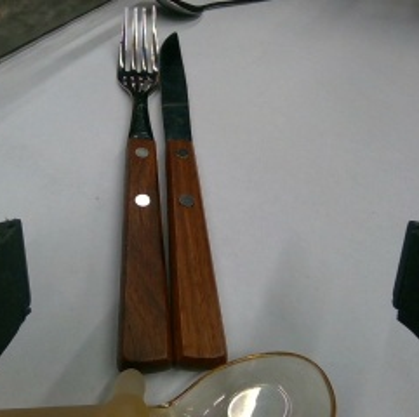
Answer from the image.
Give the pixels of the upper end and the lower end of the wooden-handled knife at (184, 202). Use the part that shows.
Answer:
(167, 34) and (201, 368)
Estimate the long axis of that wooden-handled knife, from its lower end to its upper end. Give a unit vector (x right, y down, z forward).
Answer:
(-0.12, -0.75, 0.65)
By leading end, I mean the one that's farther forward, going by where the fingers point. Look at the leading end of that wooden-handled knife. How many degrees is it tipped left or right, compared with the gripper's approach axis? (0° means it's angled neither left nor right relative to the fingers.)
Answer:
4° left.
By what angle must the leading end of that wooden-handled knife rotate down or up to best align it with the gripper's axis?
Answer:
Turn it 32° down.
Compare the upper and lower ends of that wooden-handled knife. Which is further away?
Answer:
Upper.
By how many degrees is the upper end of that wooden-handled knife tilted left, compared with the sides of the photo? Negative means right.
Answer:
6
